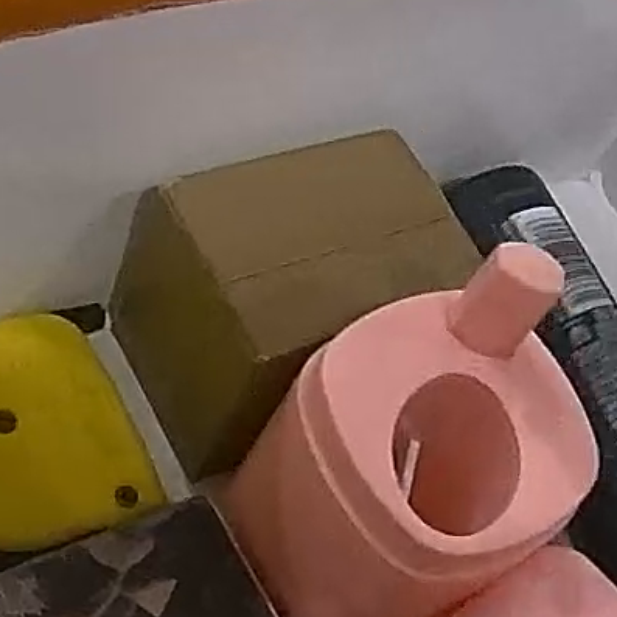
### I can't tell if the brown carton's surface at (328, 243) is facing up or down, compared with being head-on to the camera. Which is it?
up

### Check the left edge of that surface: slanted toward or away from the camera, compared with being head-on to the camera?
toward

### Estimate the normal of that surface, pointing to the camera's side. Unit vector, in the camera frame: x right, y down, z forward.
[0.32, -0.51, -0.80]

